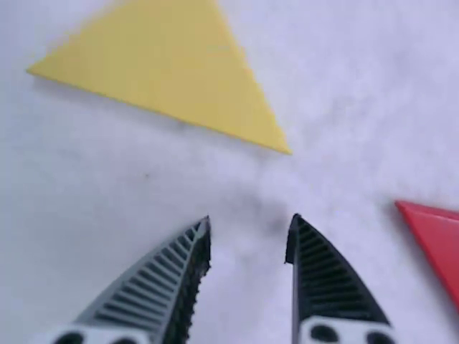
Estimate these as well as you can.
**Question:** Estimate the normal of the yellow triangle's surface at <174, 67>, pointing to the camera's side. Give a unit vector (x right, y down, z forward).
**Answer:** [-0.04, 0.25, -0.97]

